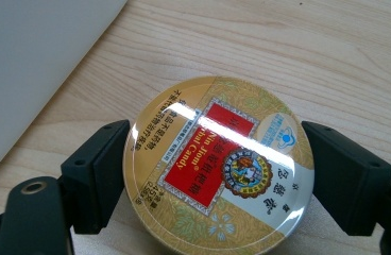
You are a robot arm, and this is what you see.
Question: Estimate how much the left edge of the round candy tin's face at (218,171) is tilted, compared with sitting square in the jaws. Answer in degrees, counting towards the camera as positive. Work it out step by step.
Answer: Normal (right, down, forward): [0.03, -0.39, -0.92]
Line between the fingertips: [1.00, 0.01, 0.01]
Result: 1

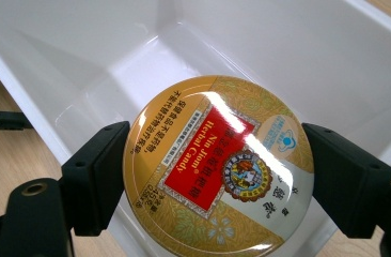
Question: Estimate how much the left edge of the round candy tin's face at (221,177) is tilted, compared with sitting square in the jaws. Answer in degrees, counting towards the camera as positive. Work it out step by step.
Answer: Normal (right, down, forward): [-0.02, -0.23, -0.97]
Line between the fingertips: [1.00, 0.01, 0.01]
Result: -1

